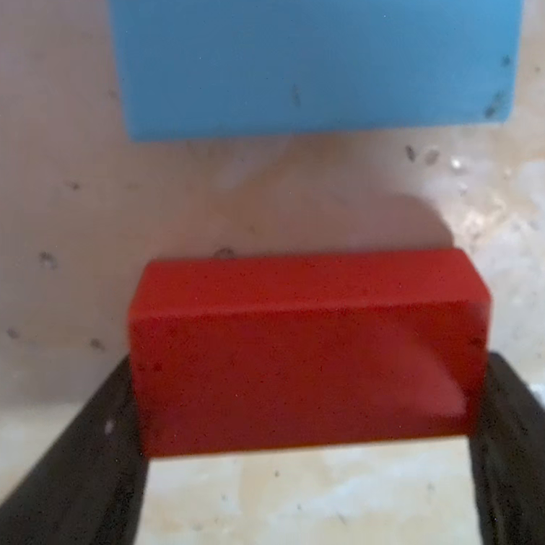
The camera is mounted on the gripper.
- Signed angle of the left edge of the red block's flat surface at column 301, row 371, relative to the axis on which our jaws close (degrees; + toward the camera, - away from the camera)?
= 4
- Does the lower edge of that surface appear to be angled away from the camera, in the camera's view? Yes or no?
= Yes.
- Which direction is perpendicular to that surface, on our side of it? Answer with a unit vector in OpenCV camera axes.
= x=0.00, y=0.55, z=-0.83
